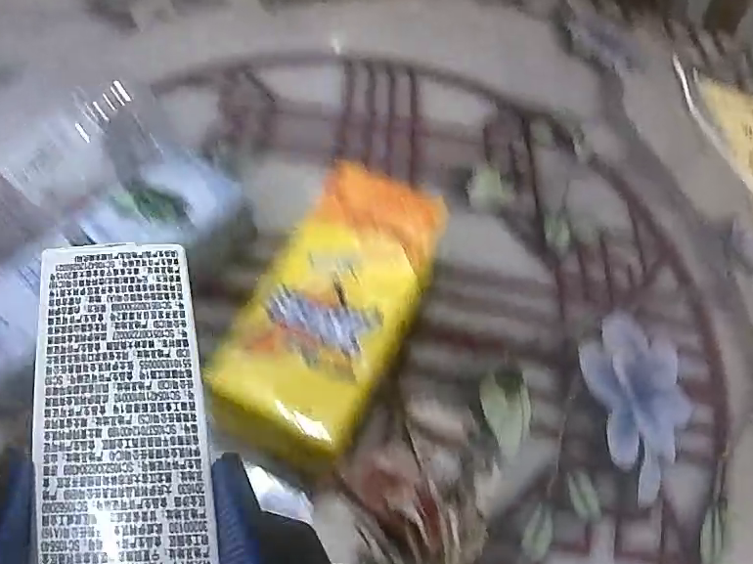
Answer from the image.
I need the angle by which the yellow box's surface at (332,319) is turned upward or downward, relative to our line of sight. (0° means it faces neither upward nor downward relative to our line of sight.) 32° up
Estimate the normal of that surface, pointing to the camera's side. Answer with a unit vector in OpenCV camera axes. (0.13, -0.58, -0.81)
